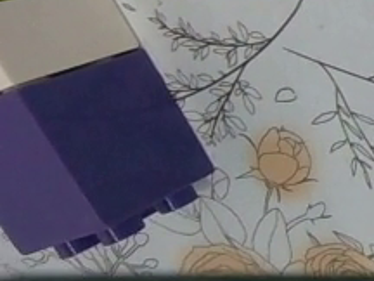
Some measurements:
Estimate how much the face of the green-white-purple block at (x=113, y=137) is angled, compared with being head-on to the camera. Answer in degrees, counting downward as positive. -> -15
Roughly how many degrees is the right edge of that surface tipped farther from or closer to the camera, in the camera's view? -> Farther by 33°
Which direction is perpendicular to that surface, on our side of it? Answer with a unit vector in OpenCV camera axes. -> x=0.58, y=-0.21, z=-0.78
